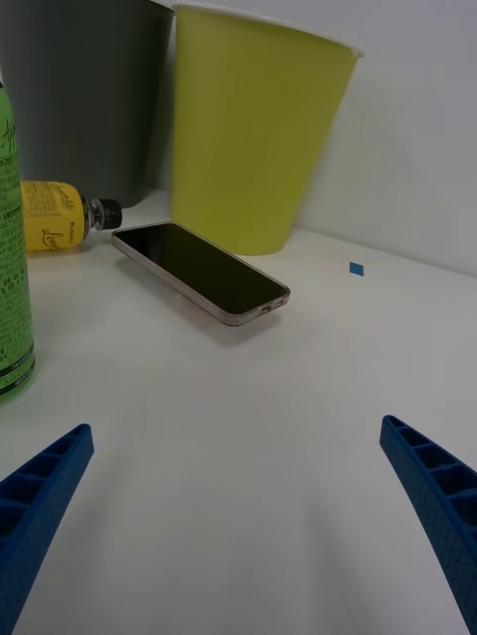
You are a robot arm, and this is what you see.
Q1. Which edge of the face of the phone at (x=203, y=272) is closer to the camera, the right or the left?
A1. Left

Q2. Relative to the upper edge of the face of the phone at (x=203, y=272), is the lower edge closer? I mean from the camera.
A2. Yes

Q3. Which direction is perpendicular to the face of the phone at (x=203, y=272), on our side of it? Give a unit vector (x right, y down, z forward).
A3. [0.21, -0.82, -0.54]

